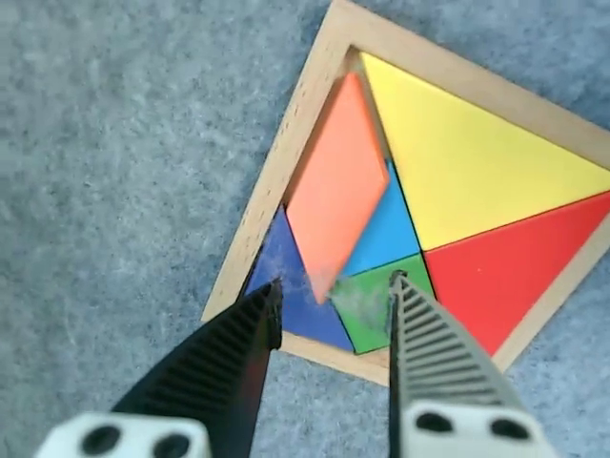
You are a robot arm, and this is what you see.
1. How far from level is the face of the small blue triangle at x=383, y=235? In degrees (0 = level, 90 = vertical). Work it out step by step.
Normal (right, down, forward): [0.00, 0.44, -0.90]
Up: [-0.02, 0.42, -0.91]
Result: 1°
